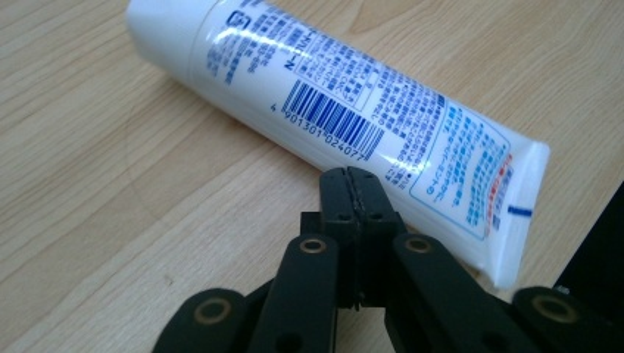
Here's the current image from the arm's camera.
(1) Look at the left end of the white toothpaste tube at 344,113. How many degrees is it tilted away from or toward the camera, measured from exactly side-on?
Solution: Toward by 3 degrees
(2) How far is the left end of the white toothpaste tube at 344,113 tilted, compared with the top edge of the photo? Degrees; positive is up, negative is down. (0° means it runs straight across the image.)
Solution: 27
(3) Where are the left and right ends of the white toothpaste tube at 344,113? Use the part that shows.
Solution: 129,3 and 558,224
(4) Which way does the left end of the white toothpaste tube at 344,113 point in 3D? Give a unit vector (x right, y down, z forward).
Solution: x=-0.89, y=-0.45, z=-0.04
